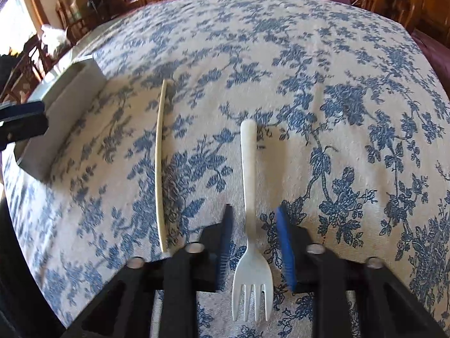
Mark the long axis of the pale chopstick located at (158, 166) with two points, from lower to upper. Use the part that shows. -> (164, 253) and (165, 79)
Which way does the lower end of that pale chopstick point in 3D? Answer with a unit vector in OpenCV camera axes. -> x=0.18, y=0.85, z=-0.49
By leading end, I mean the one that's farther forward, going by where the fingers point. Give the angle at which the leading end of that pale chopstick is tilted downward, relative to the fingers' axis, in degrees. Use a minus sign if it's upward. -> -45
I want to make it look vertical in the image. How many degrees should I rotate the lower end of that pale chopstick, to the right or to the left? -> 0 degrees.
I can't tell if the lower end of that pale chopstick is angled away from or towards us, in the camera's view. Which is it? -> Towards us.
